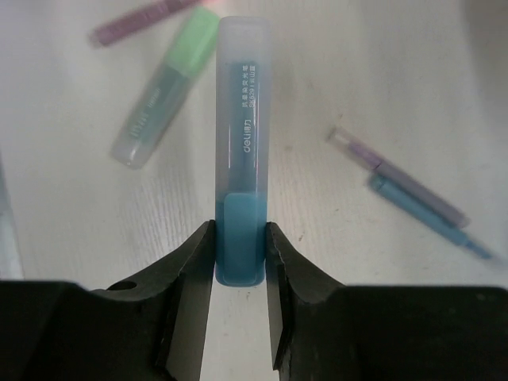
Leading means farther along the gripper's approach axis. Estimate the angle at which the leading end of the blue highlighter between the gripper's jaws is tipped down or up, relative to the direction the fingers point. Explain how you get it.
Ends: upper (242, 16); lower (242, 286)
Axis, lower to upper (right, down, forward): [0.00, -1.00, -0.07]
Fingers: [0.01, -0.77, 0.64]
Result: 44 deg up
